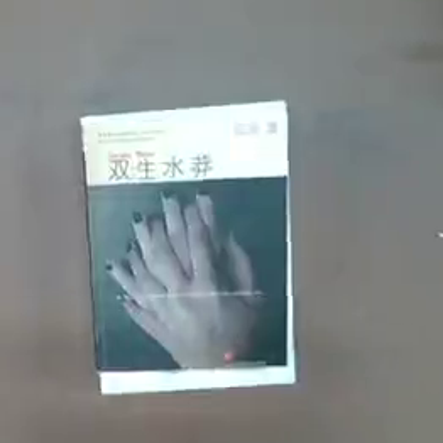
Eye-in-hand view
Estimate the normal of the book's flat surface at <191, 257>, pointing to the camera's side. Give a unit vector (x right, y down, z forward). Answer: (0.10, 0.03, -0.99)
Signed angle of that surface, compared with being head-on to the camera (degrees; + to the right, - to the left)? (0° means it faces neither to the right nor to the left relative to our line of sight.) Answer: 4
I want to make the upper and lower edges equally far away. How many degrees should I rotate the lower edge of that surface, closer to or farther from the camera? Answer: turn it closer to the camera by 5 degrees
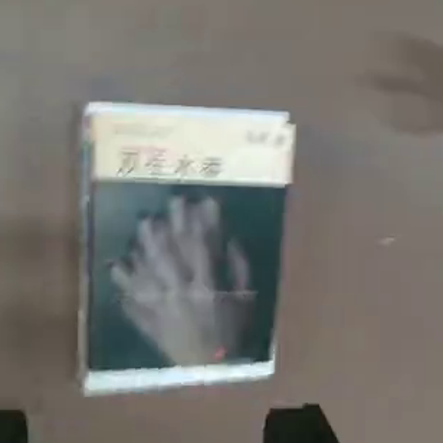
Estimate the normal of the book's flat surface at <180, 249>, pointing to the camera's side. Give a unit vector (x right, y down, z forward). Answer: (0.31, 0.15, -0.94)
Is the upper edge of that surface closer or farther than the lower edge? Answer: closer
